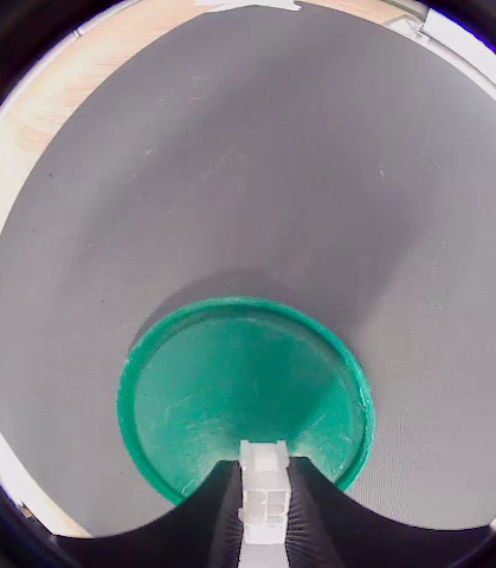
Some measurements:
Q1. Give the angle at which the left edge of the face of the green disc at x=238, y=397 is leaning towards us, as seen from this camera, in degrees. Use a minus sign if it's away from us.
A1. -7

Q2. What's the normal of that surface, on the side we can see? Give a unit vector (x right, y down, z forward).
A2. x=-0.09, y=-0.10, z=-0.99

